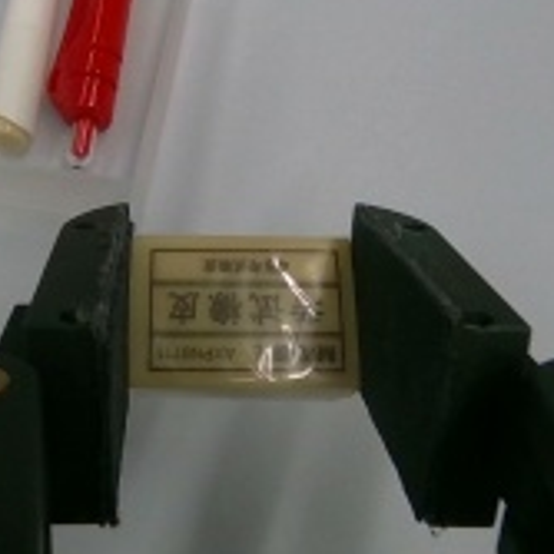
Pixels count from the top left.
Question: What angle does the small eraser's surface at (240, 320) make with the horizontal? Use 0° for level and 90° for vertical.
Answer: 10 degrees

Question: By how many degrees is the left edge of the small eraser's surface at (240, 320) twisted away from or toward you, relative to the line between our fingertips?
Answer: toward me by 1 degree

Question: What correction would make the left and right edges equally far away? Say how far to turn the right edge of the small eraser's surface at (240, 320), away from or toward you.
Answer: turn it toward me by 6 degrees

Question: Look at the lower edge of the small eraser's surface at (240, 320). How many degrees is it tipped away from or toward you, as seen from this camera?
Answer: toward me by 5 degrees

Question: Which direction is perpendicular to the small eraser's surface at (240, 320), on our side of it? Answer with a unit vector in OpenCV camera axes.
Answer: [0.16, -0.15, -0.98]

